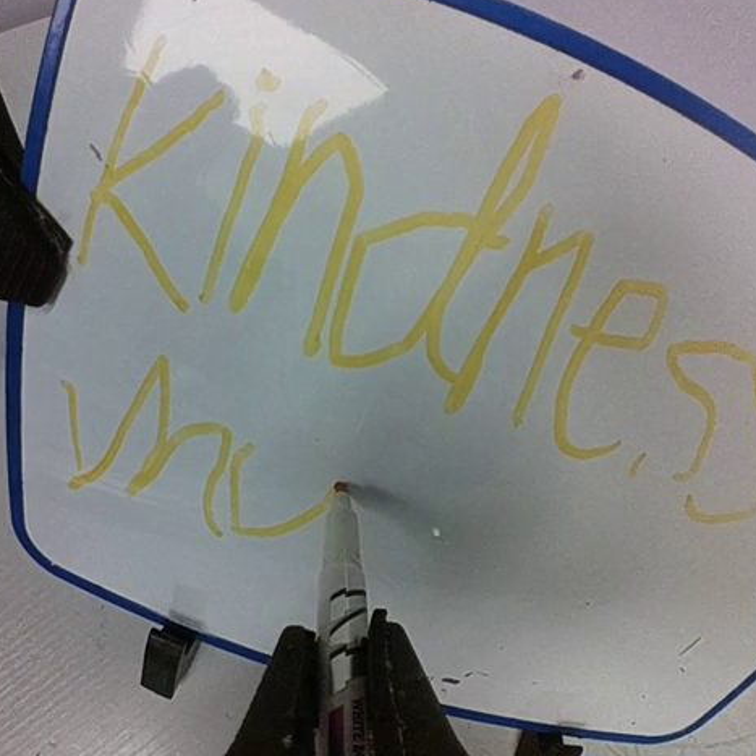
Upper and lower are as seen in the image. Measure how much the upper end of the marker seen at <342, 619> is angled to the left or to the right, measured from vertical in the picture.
0 deg
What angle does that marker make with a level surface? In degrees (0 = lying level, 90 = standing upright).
38 deg
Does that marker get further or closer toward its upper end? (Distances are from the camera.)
further
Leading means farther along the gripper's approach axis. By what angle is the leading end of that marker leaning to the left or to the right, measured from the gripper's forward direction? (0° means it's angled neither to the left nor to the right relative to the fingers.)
0 deg
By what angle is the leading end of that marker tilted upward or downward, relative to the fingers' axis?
7 deg downward
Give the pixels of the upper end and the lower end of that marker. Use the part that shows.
<343, 483> and <342, 755>
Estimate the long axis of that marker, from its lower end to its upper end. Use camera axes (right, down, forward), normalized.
x=-0.06, y=-0.34, z=0.94
